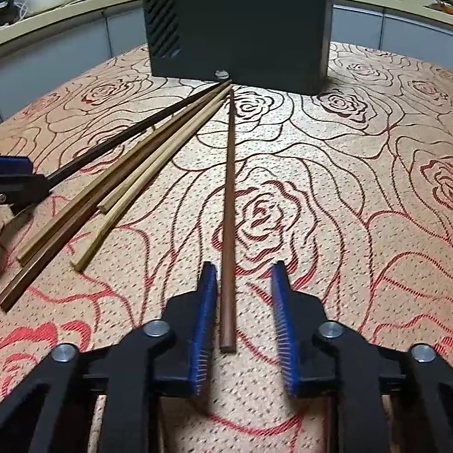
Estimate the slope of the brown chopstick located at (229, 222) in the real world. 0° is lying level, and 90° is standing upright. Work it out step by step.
Ends: upper (232, 91); lower (227, 352)
Axis, lower to upper (right, down, forward): x=0.02, y=-0.71, z=0.70
Up: x=-0.04, y=-0.69, z=-0.72
Result: 1°.

